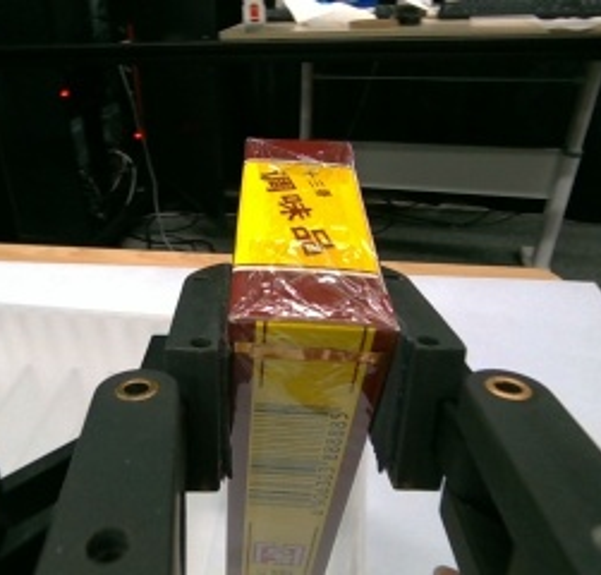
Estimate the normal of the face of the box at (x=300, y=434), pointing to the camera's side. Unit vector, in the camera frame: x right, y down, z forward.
x=0.04, y=0.56, z=-0.82
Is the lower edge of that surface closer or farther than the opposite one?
Farther
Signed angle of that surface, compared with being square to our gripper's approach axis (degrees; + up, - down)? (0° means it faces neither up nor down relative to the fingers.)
-16
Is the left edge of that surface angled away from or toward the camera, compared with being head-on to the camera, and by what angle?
Toward by 3 degrees
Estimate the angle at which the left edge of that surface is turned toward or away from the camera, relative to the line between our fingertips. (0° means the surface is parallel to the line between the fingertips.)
Away by 3 degrees
